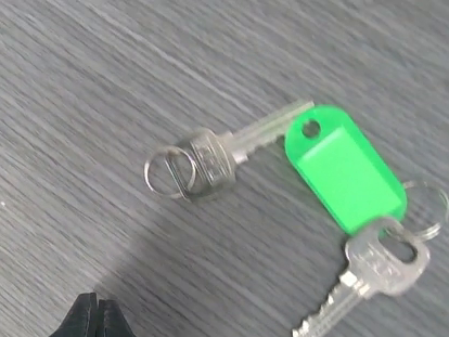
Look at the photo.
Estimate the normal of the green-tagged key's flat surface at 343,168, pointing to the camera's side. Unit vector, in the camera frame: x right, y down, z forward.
x=0.08, y=-0.06, z=-0.99

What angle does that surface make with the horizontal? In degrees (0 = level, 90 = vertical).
8°.

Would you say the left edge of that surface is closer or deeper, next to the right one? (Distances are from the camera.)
Closer.

